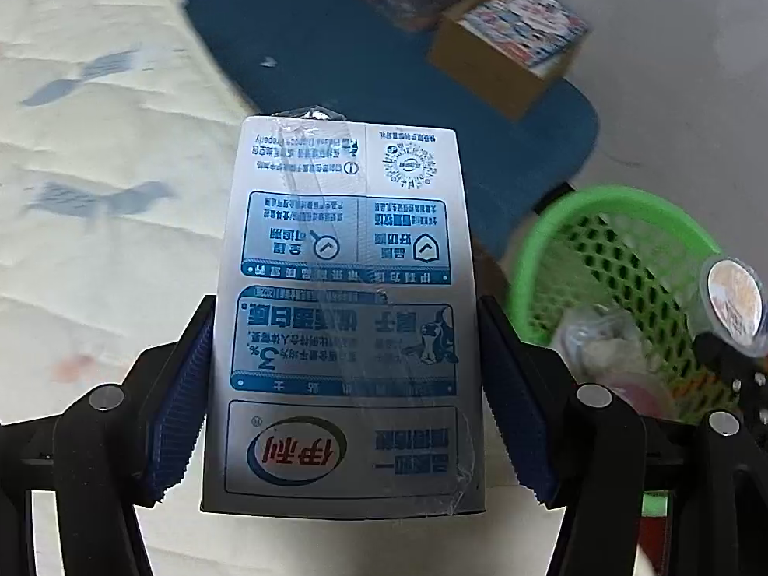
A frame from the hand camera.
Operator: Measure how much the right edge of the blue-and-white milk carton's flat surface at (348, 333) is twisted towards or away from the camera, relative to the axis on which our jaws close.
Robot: 5° away from the camera
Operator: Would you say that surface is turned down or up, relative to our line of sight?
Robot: Up
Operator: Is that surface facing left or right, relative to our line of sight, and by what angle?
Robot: 6° right
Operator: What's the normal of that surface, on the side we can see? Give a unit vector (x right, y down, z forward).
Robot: [0.18, -0.31, -0.93]
